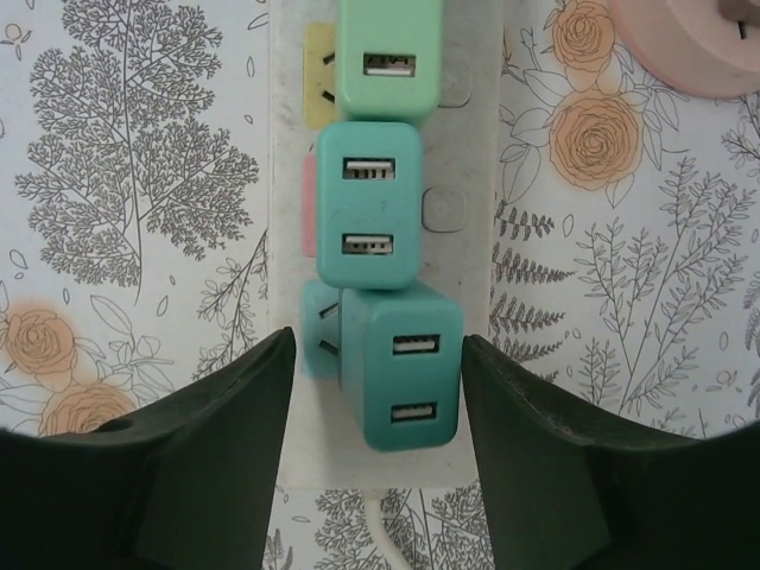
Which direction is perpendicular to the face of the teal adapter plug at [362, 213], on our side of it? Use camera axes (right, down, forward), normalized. [0.03, 0.14, -0.99]
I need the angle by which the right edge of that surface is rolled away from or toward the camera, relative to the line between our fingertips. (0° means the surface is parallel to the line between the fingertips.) 2 degrees away
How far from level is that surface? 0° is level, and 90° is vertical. 2 degrees
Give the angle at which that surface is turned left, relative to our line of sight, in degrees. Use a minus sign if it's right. 0
